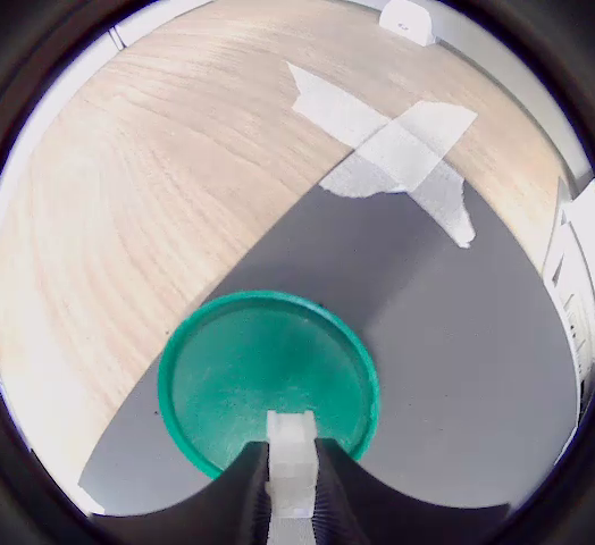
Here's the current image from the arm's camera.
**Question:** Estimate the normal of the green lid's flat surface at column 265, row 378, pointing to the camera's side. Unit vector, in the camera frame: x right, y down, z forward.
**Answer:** x=-0.05, y=-0.15, z=-0.99

